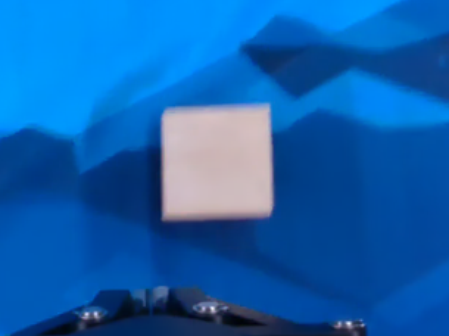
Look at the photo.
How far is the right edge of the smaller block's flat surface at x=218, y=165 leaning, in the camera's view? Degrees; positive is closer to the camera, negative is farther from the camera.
-1
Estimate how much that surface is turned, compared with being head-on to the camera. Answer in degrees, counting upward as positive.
0
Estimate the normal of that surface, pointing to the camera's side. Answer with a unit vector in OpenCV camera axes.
(0.03, 0.01, -1.00)
